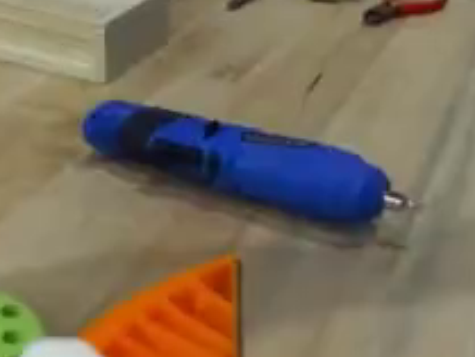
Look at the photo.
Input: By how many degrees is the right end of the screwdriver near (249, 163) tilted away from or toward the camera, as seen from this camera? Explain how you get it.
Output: Ends: right (414, 208); left (84, 119)
Axis, left to right (right, down, forward): (0.90, 0.25, -0.37)
Result: toward by 22°
